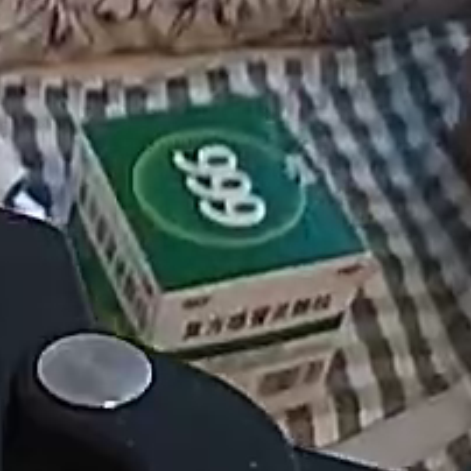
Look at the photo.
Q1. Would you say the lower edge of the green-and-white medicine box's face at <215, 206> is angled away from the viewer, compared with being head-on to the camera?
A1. No

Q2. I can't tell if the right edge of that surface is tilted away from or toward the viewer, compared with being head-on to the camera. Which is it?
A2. Away

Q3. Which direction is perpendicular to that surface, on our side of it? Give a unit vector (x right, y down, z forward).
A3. x=0.18, y=-0.71, z=-0.68

